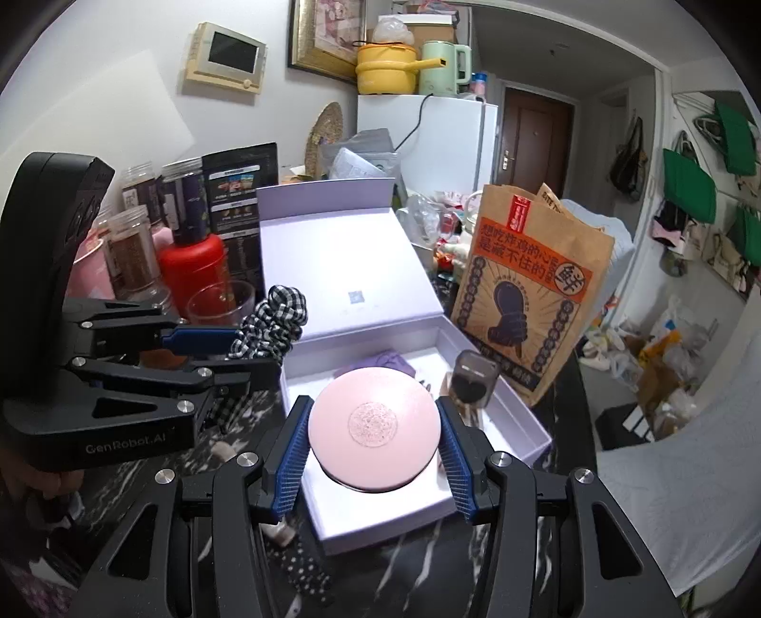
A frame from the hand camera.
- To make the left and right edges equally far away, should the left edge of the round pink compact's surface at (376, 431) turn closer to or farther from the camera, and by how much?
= turn it closer to the camera by 2°
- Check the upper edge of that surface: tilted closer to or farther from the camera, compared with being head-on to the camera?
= farther from the camera
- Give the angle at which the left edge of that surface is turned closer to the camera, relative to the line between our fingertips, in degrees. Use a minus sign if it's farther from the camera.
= -2
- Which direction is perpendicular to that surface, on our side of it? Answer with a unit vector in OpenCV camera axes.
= [-0.02, -0.65, -0.76]
